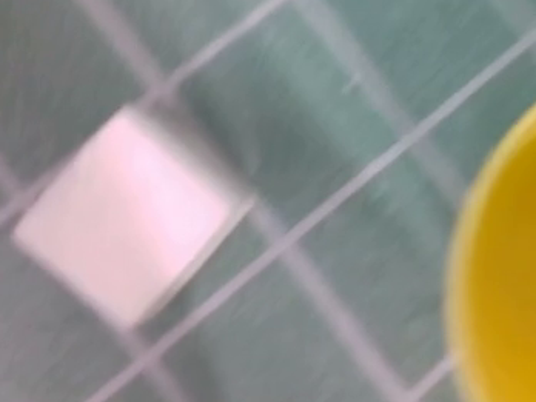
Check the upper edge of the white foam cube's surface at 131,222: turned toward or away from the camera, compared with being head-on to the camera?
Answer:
toward
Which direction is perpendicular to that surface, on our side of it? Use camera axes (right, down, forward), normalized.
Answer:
[-0.07, 0.13, -0.99]
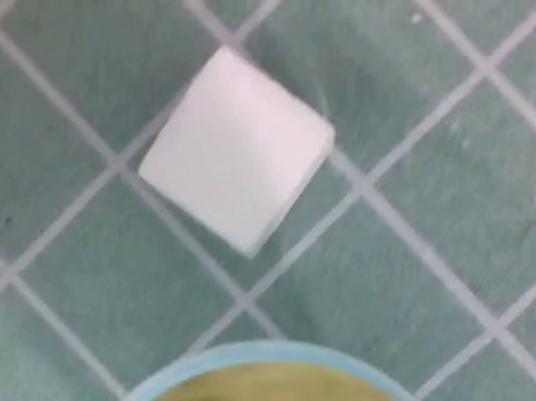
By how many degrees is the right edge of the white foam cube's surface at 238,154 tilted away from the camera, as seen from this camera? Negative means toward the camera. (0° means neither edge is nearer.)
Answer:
-3
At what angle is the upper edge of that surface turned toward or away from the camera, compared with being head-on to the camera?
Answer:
4° away
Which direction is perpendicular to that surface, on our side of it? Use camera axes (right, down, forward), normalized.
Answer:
[-0.03, -0.03, -1.00]
